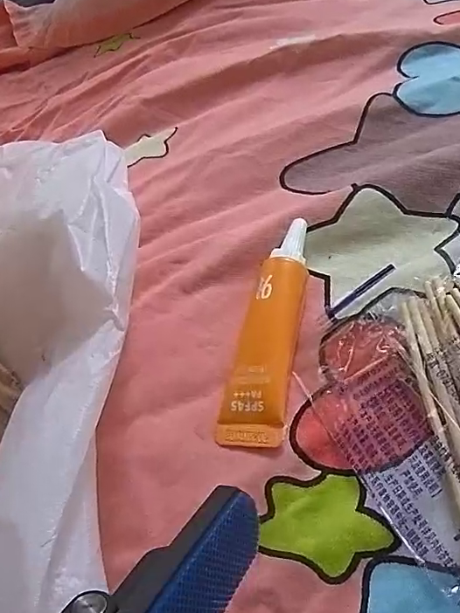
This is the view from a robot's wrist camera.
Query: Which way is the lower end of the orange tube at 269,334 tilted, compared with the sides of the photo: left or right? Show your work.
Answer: Ends: lower 246,452; upper 300,218
Result: left
